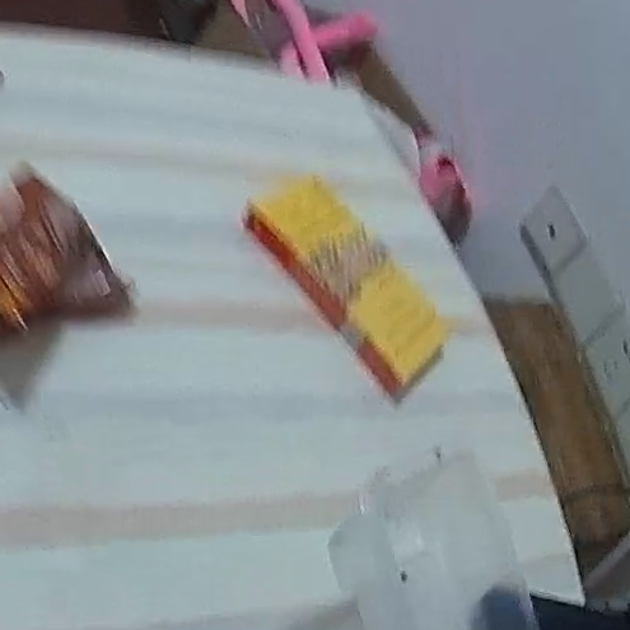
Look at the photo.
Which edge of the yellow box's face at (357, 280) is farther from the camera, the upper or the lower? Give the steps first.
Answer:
Normal (right, down, forward): [0.51, -0.57, -0.64]
Result: Upper.
